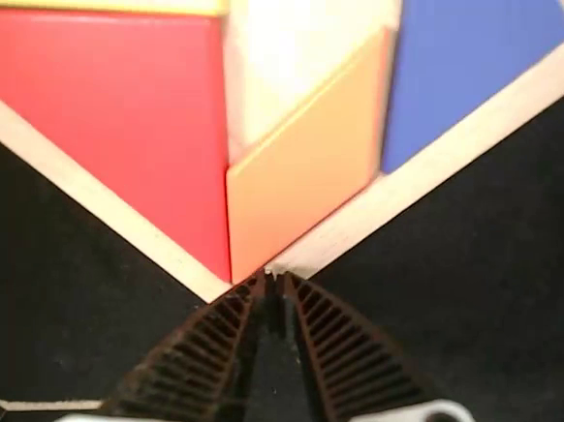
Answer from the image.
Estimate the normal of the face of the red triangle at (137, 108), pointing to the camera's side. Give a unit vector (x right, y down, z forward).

[-0.07, 0.49, -0.87]

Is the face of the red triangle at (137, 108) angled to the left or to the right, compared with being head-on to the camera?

Left.

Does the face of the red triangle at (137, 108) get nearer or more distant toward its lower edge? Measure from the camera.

More distant.

